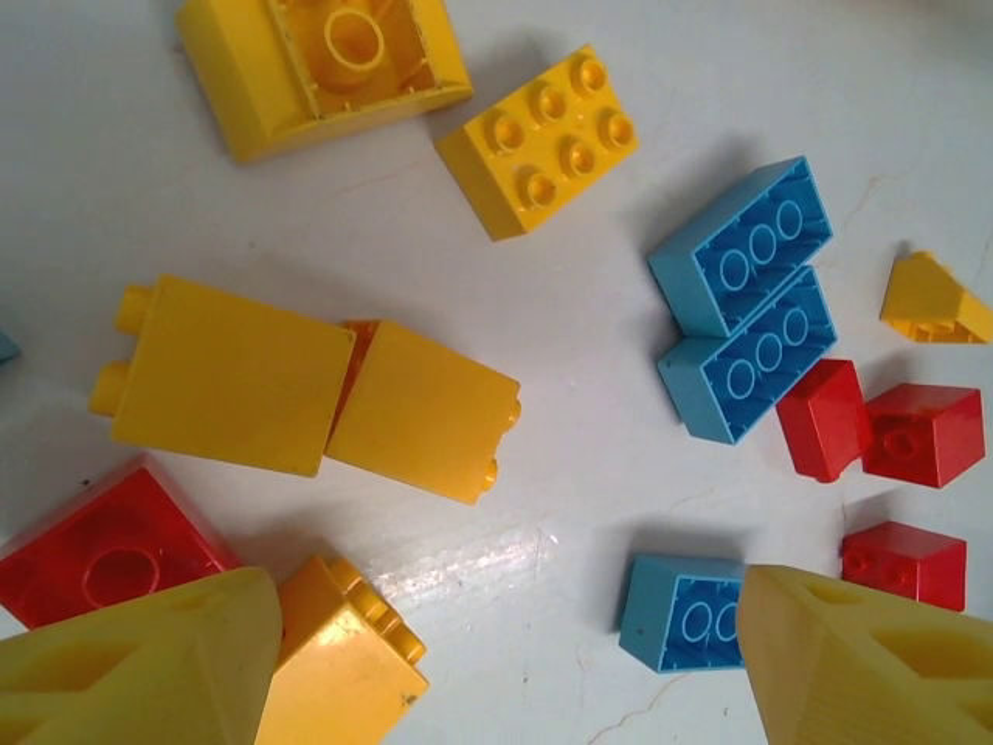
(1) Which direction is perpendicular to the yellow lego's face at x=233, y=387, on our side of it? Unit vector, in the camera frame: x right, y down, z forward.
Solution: x=0.47, y=0.07, z=-0.88
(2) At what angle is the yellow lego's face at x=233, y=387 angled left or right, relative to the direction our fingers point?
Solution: Right by 31°.
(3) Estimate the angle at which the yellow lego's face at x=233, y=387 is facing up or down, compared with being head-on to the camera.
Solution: Down by 5°.
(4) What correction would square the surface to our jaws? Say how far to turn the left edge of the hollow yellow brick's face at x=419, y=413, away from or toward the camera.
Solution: Turn it away from the camera by 29°.
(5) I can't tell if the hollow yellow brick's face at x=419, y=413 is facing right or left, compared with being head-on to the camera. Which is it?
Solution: Right.
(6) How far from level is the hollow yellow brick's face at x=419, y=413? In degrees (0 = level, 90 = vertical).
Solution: 0°.
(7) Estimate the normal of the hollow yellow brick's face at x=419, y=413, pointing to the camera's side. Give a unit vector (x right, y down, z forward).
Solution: x=0.48, y=0.07, z=-0.88
